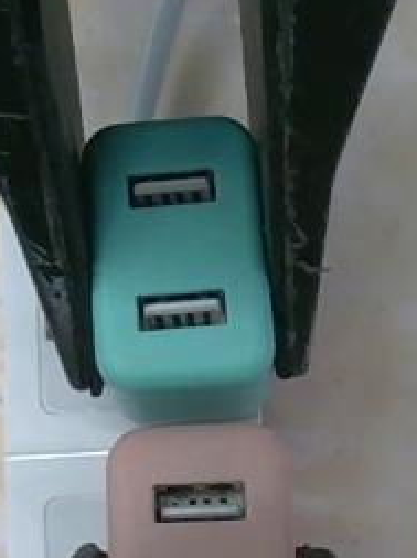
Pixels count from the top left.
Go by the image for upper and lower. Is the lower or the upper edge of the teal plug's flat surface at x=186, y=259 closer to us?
lower
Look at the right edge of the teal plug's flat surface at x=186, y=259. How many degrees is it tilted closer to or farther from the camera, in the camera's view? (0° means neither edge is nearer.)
closer by 3°
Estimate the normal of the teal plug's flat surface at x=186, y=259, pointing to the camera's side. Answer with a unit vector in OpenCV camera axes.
x=-0.03, y=-0.27, z=-0.96
